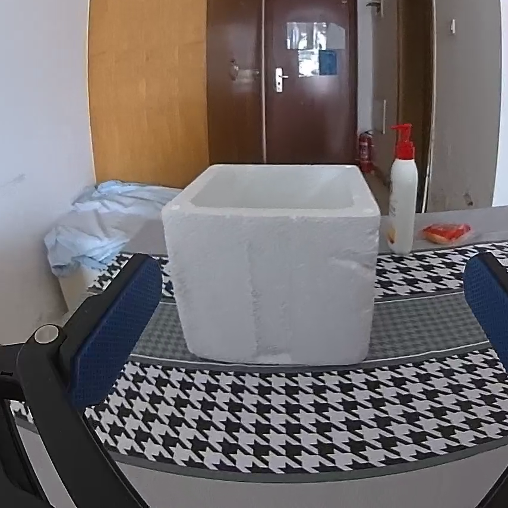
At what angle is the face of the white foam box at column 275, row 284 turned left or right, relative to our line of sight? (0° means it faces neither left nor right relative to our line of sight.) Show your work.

Normal (right, down, forward): x=-0.14, y=0.45, z=-0.88
Result: Left by 6°

